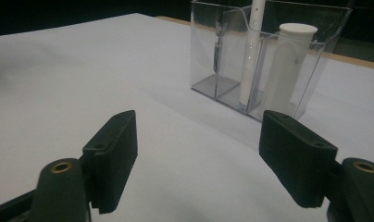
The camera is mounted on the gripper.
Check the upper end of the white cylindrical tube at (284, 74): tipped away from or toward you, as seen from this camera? toward me
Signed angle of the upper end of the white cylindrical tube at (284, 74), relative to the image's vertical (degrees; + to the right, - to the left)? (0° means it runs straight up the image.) 17
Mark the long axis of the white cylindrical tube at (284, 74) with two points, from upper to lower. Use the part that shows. (299, 23) and (270, 120)
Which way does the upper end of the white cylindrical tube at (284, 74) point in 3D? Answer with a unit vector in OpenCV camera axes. (0.01, -0.82, -0.58)
